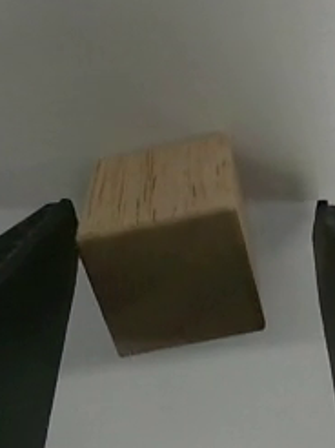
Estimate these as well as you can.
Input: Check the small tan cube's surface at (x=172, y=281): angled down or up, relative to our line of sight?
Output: Down.
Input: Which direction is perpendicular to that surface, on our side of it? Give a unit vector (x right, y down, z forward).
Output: (-0.03, 0.53, -0.85)
